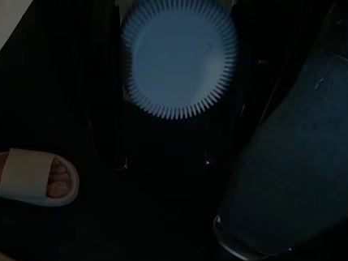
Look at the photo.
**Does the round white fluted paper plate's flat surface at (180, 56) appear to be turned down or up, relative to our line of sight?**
down

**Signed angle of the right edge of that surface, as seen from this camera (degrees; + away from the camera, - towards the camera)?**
2

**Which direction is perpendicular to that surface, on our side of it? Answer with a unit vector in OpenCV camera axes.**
(0.01, 0.45, -0.89)

